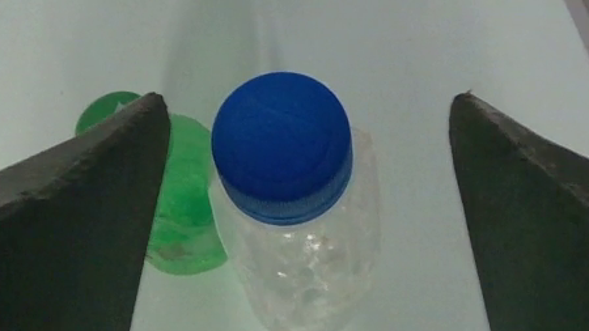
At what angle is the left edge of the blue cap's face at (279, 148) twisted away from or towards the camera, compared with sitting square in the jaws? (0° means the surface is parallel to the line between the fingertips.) 2° away from the camera
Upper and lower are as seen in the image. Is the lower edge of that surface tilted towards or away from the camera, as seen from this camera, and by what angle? 20° towards the camera
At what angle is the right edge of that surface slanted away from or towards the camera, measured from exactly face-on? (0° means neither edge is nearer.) 6° towards the camera
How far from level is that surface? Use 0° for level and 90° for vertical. 3°
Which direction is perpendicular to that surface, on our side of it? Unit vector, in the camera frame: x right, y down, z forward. [-0.07, -0.31, -0.95]
